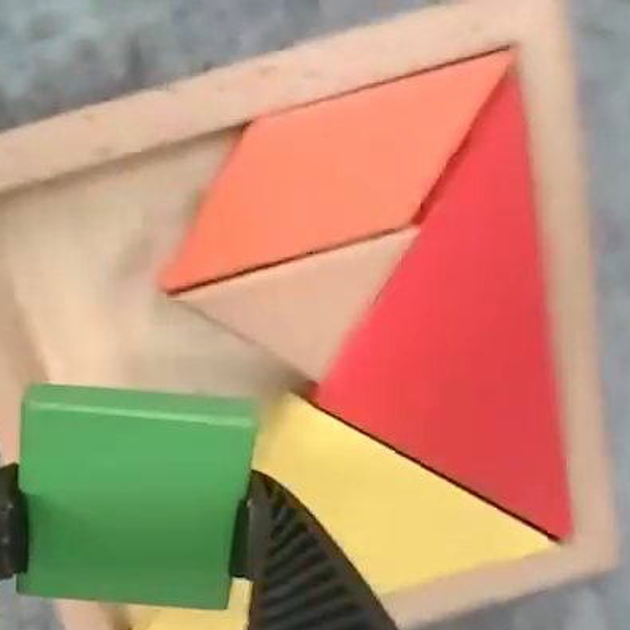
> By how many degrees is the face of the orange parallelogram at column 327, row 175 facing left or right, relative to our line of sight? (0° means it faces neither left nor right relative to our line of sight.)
18 deg right.
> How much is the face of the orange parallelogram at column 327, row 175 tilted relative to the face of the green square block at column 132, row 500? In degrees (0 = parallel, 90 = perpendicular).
7 deg.
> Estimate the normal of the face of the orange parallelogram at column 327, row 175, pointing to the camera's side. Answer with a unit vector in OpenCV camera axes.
[0.30, 0.18, -0.94]
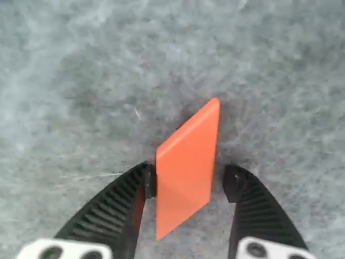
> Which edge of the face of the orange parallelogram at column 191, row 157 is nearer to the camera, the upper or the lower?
Upper.
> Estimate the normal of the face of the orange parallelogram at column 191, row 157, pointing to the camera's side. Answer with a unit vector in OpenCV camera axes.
[0.02, 0.38, -0.92]
